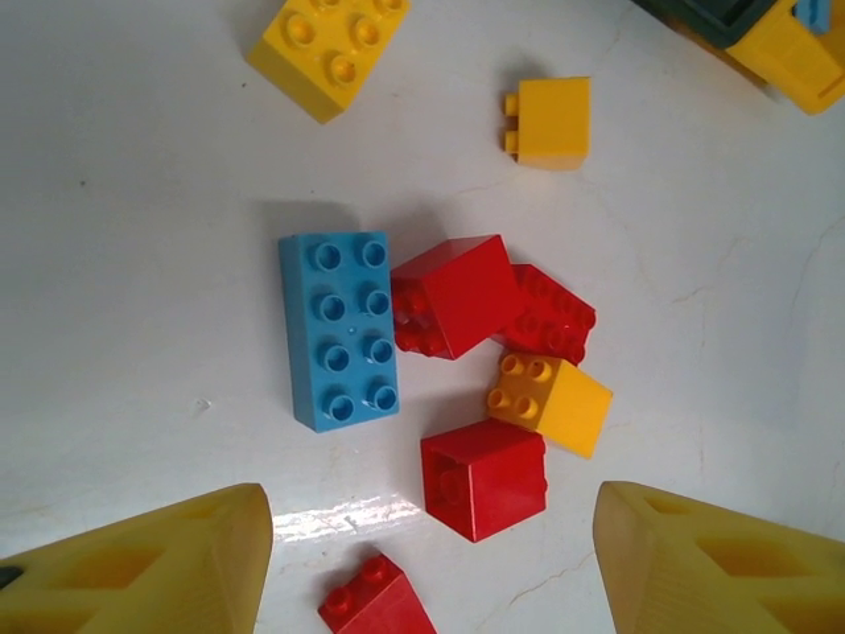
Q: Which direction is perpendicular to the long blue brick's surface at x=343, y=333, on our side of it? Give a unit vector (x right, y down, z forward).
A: x=0.55, y=0.07, z=-0.83
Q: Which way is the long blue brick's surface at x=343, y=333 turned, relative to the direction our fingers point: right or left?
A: Right.
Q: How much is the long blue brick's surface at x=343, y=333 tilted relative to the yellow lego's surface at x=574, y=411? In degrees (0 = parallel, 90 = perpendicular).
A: 1°.
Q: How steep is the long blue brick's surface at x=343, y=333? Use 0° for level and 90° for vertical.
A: 1°.
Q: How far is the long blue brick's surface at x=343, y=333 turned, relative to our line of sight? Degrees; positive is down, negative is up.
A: 6
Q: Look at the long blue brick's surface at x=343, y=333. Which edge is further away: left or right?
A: The right edge.
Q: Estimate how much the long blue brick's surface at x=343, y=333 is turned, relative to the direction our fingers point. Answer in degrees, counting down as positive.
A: -20
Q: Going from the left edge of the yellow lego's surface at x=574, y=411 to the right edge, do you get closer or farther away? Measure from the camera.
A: Farther away.
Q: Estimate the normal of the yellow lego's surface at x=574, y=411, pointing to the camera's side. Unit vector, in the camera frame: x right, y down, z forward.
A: x=0.55, y=0.05, z=-0.83
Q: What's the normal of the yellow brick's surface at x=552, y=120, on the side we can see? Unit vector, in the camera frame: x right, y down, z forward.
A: x=-0.16, y=0.09, z=-0.98
